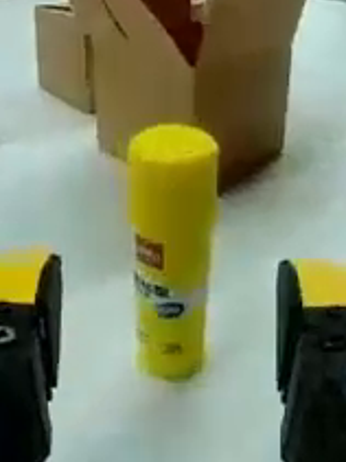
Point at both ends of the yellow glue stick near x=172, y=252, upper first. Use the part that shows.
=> x=173, y=125 and x=170, y=377
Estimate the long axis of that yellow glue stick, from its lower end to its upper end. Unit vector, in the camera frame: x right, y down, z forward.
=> (0.01, -0.83, -0.56)
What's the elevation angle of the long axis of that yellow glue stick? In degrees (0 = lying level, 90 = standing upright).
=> 87 degrees
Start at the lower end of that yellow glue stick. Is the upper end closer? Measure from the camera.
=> yes
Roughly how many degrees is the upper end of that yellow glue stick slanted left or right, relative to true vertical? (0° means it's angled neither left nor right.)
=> left by 1 degree
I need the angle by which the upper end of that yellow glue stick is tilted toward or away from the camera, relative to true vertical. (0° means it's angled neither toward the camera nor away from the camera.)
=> away by 3 degrees
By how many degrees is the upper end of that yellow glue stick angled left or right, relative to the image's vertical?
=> right by 1 degree
